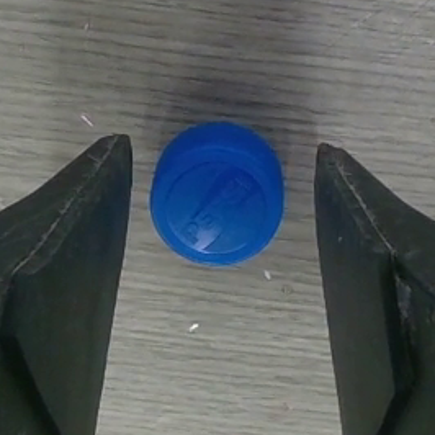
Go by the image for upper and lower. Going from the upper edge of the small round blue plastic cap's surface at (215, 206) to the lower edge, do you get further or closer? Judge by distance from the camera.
Further.
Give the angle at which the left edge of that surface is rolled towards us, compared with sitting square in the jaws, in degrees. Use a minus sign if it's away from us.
5
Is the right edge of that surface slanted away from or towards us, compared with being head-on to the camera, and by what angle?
4 deg away from us.
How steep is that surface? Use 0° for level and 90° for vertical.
13 deg.
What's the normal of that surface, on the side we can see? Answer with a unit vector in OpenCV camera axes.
(0.07, 0.27, -0.96)
